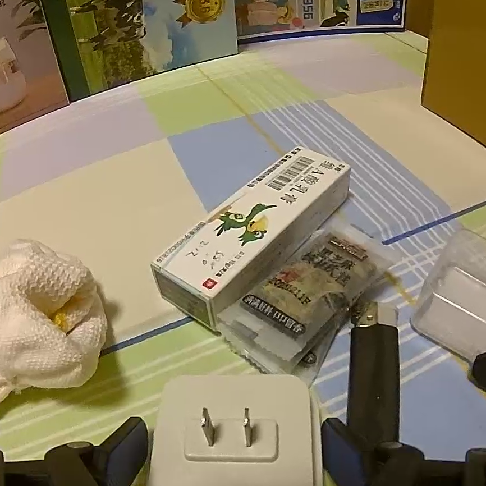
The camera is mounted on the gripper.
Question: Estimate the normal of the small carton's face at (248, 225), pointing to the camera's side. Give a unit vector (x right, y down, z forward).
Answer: [-0.05, -0.72, -0.69]

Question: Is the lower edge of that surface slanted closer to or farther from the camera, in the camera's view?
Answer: closer to the camera

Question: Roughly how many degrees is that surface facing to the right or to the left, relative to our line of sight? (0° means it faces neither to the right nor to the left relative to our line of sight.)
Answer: to the left by 4°

